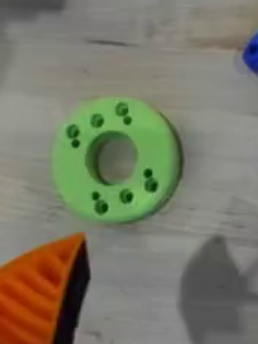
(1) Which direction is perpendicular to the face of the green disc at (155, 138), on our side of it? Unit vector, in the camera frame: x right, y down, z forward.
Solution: x=-0.30, y=-0.15, z=-0.94
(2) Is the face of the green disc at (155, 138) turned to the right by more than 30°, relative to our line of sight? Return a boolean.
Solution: false
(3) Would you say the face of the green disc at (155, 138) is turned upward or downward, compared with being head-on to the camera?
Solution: up
